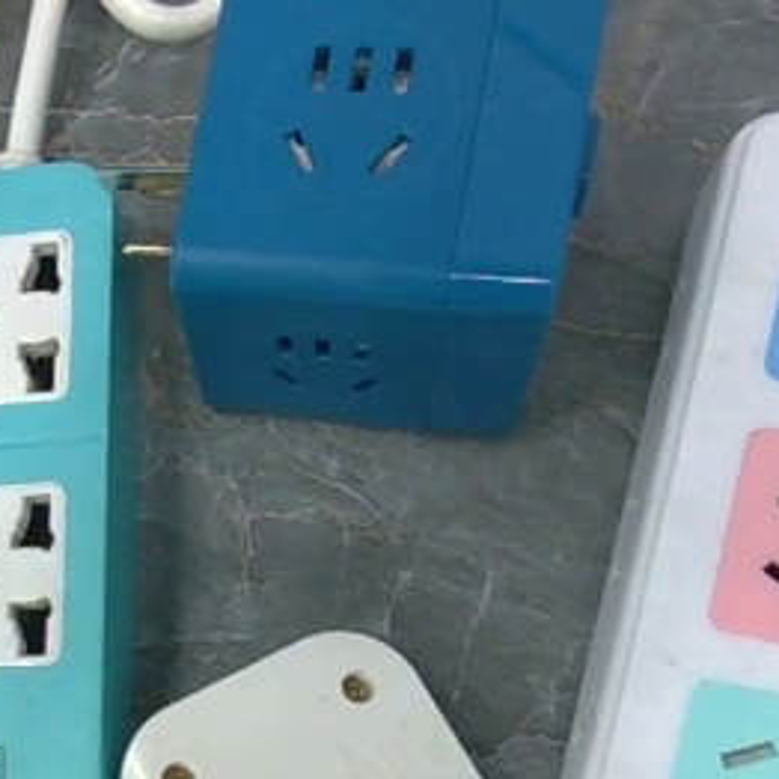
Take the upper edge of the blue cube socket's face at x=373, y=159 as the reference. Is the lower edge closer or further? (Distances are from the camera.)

closer

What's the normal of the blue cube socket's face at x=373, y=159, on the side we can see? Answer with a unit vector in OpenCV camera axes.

(0.01, -0.38, -0.93)

